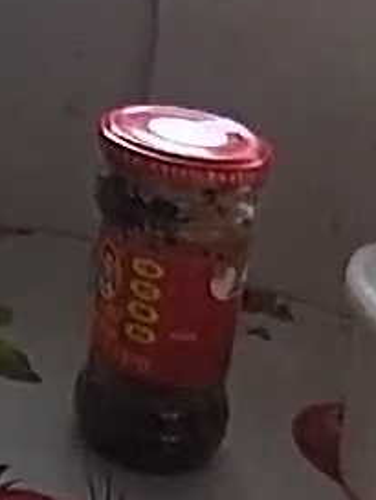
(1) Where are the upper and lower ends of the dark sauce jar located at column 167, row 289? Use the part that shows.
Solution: column 187, row 107 and column 137, row 471
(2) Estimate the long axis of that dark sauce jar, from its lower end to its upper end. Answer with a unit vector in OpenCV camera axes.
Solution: (0.16, -0.91, -0.39)
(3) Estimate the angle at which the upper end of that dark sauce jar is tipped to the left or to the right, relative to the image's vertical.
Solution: 8° right
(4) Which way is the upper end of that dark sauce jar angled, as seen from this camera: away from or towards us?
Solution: towards
